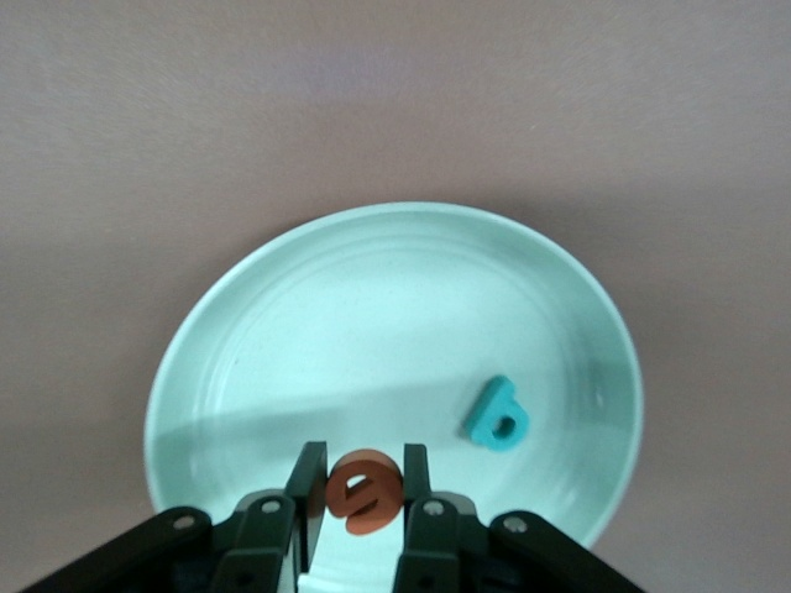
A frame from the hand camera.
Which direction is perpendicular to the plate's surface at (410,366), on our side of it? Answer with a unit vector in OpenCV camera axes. [0.13, 0.26, -0.96]
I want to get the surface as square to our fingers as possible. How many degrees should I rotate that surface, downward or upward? turn it 9 degrees up
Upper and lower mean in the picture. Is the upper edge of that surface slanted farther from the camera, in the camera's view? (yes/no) no
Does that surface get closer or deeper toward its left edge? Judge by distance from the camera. closer
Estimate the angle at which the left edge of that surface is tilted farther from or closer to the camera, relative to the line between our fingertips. 7 degrees closer
